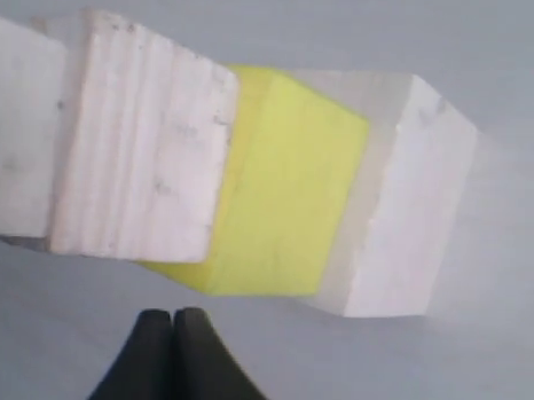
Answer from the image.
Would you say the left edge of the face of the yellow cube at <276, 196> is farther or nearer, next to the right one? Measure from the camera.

nearer

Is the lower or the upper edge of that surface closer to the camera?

upper

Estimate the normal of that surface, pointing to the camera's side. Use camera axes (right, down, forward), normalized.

x=0.79, y=0.23, z=-0.57

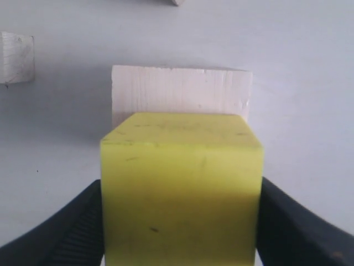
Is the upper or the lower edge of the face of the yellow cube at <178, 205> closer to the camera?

upper

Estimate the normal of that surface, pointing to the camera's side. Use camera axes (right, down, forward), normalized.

x=-0.04, y=0.20, z=-0.98

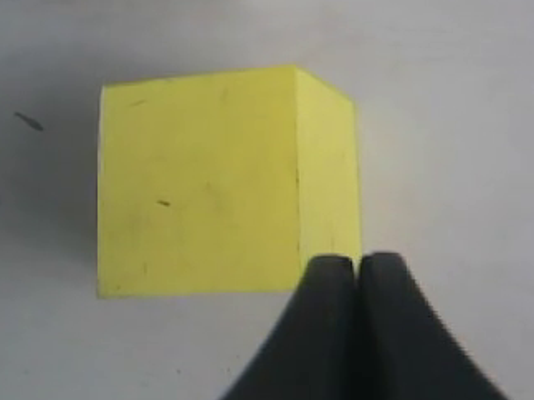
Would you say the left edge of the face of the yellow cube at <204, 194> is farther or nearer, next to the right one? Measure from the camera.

farther

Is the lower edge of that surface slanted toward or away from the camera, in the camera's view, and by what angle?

toward by 5 degrees

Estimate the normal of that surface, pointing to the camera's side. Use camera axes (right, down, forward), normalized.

x=-0.39, y=-0.07, z=-0.92

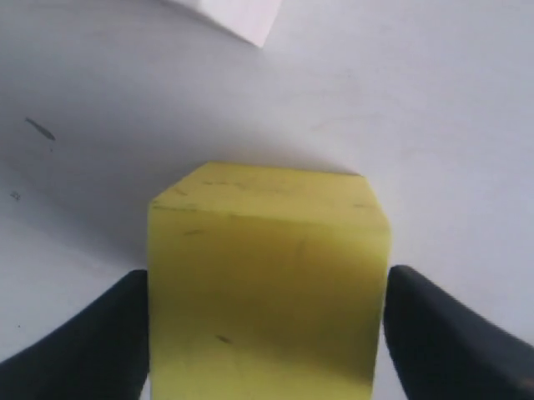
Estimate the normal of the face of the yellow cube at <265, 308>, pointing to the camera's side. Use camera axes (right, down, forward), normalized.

x=-0.14, y=0.25, z=-0.96

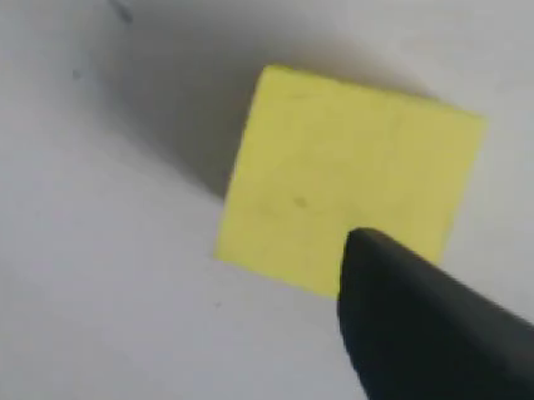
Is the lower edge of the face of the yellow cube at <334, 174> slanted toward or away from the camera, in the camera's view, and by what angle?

away by 10 degrees

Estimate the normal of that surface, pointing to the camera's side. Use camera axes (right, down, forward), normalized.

x=-0.12, y=0.21, z=-0.97

